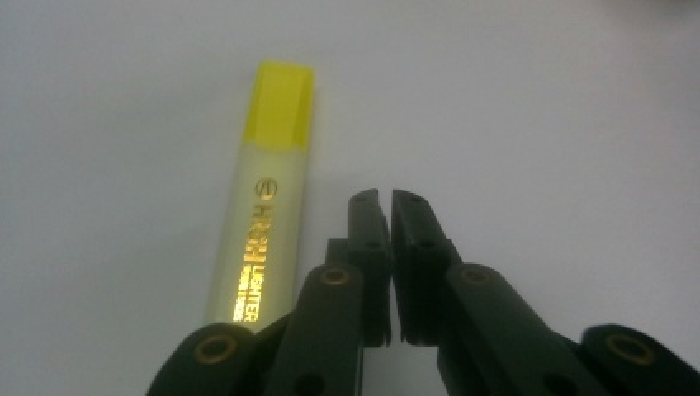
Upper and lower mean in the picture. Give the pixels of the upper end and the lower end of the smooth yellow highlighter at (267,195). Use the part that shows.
(282,61) and (252,330)
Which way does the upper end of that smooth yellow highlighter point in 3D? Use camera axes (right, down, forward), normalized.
x=0.03, y=-0.94, z=0.33
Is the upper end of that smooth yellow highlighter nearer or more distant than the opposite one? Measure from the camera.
more distant
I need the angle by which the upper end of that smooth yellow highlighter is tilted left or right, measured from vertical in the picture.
6 deg right
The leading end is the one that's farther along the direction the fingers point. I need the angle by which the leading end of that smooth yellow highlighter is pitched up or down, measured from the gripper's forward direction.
53 deg up
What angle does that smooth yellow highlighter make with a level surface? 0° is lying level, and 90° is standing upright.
4 deg
